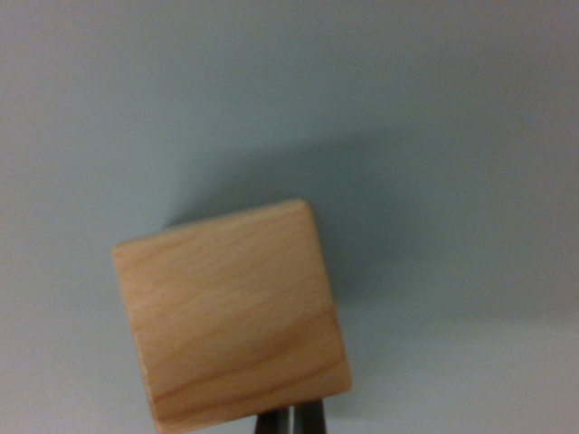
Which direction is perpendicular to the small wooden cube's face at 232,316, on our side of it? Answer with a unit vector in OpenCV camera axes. (0.03, 0.03, -1.00)
